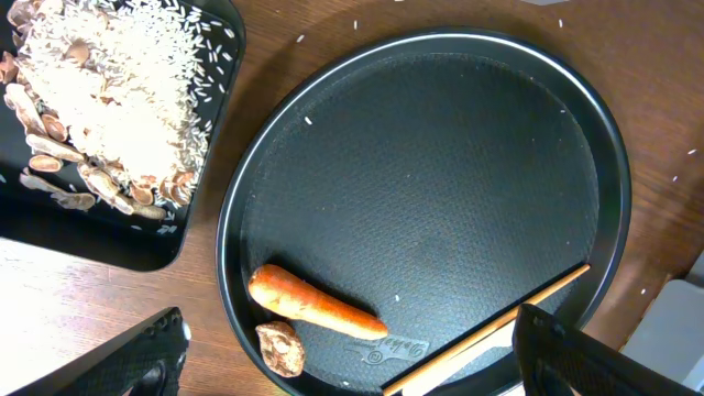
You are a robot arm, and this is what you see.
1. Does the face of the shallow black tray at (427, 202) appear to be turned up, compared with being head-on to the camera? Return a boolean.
false
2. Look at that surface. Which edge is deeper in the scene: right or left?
the right edge
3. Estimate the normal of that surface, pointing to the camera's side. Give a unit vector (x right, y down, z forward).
(0.16, 0.31, -0.94)
